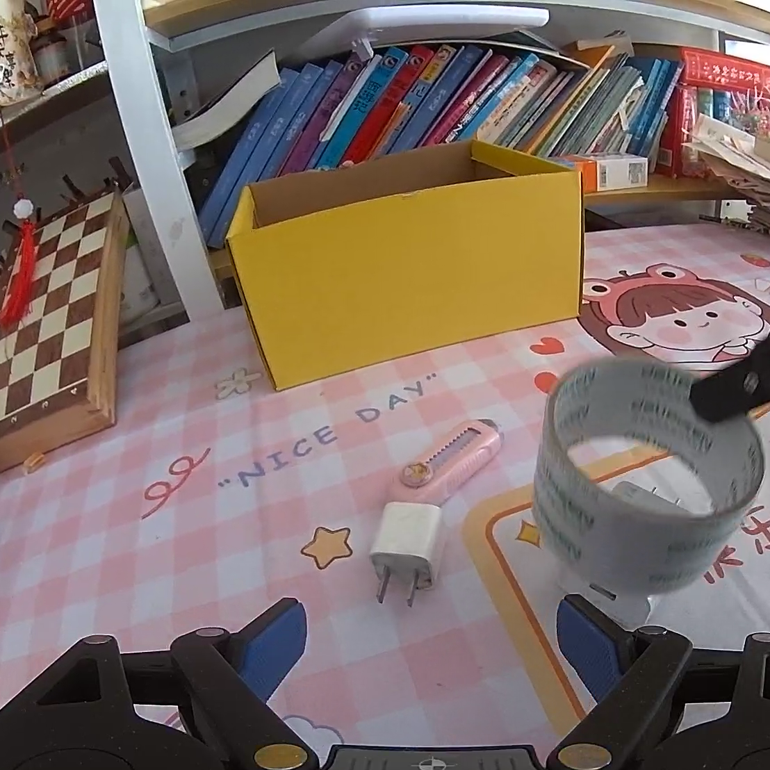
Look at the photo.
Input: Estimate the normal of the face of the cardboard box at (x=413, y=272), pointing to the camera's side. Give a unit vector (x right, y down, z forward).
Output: [0.21, 0.54, -0.81]
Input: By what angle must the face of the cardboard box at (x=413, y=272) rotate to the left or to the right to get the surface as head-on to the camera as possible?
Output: turn it 16 degrees left
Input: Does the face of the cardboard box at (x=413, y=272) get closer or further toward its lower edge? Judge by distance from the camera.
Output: further
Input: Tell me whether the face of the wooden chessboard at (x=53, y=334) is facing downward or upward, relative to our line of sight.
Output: up
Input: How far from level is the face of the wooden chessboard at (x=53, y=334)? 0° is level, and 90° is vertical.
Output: 26 degrees
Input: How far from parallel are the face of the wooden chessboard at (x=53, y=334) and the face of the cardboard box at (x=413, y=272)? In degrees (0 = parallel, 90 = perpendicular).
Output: 66 degrees
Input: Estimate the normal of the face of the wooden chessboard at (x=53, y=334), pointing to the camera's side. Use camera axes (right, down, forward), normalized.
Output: [-0.06, -0.51, -0.86]
